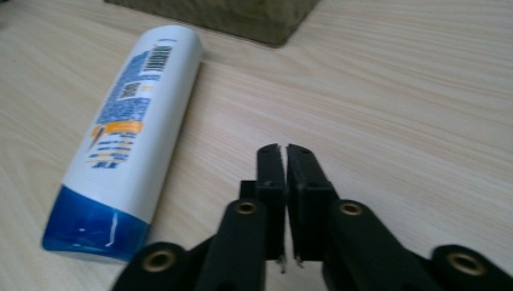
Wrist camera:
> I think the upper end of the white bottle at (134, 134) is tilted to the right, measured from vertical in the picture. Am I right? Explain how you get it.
Ends: upper (180, 23); lower (85, 257)
Result: Yes
